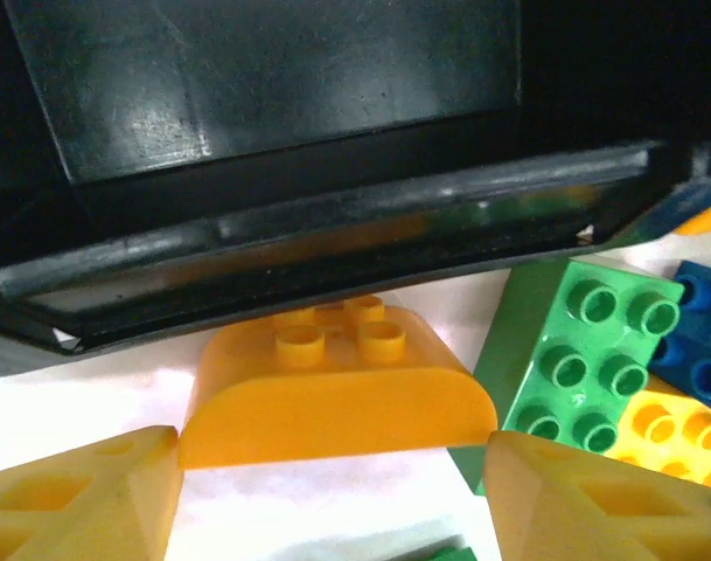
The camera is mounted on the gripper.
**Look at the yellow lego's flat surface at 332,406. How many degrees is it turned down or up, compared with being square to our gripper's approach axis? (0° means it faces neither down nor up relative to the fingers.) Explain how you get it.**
Normal (right, down, forward): x=0.17, y=0.28, z=-0.95
Fingers: x=-0.04, y=-0.43, z=0.90
Result: Up by 9°.

